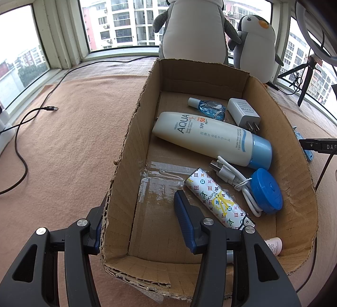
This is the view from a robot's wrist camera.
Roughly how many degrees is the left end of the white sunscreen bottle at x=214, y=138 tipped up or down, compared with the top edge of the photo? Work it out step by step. Ends: left x=154, y=122; right x=272, y=159
Result: 17 degrees up
